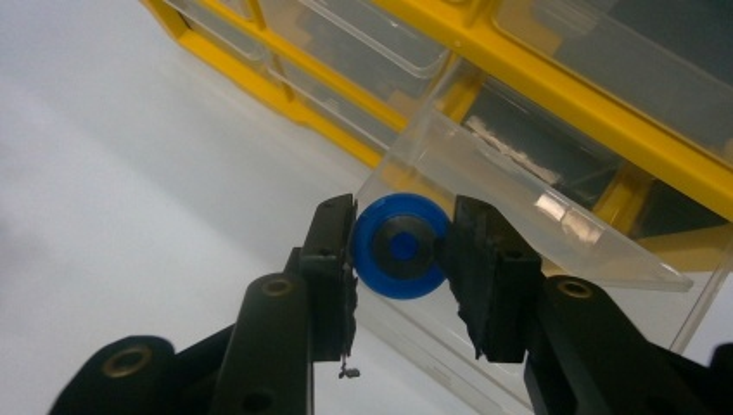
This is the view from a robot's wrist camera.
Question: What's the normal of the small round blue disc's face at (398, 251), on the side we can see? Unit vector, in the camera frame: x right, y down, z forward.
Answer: x=0.02, y=0.00, z=-1.00

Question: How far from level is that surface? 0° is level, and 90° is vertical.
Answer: 11 degrees.

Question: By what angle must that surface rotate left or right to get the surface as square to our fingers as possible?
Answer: Turn it 1 degree left.

